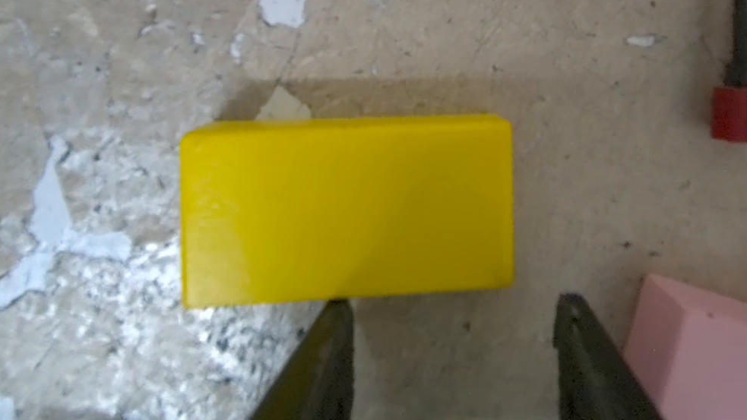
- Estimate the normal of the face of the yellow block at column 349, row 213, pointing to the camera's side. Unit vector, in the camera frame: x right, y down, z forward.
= [-0.05, 0.27, -0.96]
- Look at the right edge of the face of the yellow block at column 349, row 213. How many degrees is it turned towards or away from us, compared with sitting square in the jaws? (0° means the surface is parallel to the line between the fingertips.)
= 5 degrees away.
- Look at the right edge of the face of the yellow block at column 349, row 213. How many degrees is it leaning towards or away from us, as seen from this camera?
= 6 degrees towards.
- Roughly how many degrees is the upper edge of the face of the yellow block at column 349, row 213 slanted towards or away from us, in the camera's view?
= 16 degrees towards.
